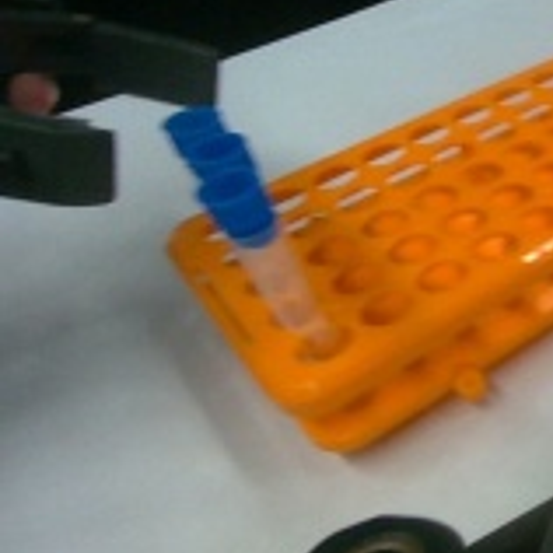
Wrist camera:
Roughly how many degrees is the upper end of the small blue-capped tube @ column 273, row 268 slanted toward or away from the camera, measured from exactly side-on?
toward by 43°
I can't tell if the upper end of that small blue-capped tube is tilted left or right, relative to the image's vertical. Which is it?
left
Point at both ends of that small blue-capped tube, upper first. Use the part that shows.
column 218, row 175 and column 325, row 356
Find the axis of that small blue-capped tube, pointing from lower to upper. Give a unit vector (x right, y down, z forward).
x=-0.34, y=-0.65, z=-0.68
